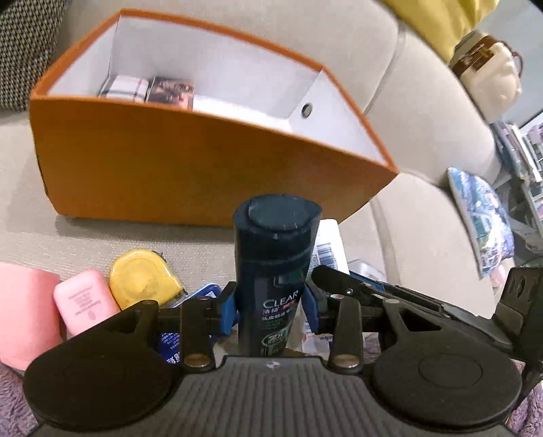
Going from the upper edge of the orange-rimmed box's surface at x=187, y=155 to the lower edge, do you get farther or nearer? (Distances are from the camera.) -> farther
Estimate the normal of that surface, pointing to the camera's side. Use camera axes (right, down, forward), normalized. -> x=0.20, y=0.87, z=-0.44
